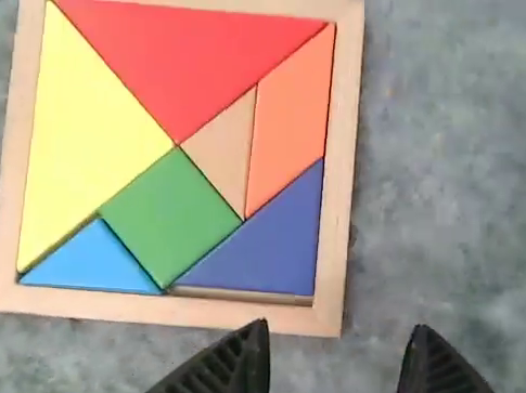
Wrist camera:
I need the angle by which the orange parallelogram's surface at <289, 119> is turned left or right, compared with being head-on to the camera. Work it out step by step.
Normal (right, down, forward): (-0.05, -0.18, -0.98)
Result: 0°

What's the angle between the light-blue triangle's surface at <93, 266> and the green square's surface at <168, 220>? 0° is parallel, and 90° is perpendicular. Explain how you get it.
Normal (right, down, forward): (-0.07, -0.20, -0.98)
Other normal: (-0.05, -0.19, -0.98)
Result: 1°

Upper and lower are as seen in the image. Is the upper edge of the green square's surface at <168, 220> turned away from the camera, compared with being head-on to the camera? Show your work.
Normal (right, down, forward): (-0.05, -0.19, -0.98)
Result: Yep

